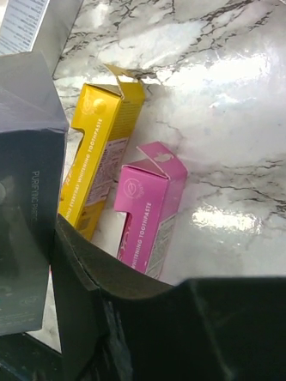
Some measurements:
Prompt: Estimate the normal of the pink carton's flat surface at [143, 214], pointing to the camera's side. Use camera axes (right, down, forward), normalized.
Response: [-0.41, 0.19, -0.89]

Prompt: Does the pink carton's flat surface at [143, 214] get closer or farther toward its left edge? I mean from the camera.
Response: Farther

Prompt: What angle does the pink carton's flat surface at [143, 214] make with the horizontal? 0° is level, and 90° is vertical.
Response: 1 degree

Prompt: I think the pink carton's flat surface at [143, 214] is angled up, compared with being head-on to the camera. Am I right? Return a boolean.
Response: False

